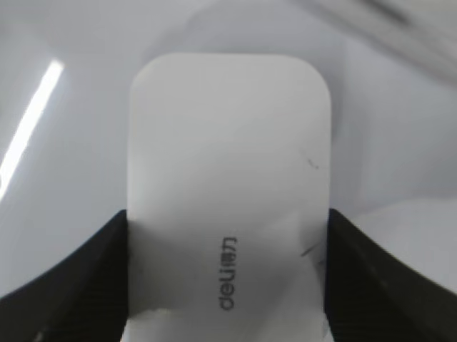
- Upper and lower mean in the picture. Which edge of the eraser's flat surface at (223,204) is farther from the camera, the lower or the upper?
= the lower edge
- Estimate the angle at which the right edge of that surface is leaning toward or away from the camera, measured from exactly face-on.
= toward the camera by 1°
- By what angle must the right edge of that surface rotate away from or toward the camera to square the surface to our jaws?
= turn it away from the camera by 1°
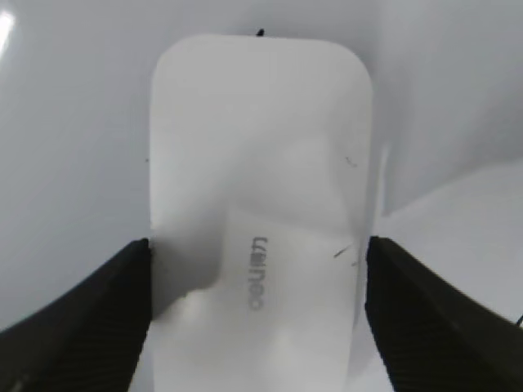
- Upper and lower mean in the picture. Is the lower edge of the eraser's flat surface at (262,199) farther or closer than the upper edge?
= farther
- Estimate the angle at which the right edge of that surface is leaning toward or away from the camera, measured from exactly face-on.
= away from the camera by 3°
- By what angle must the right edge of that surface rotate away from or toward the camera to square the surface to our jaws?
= turn it toward the camera by 1°
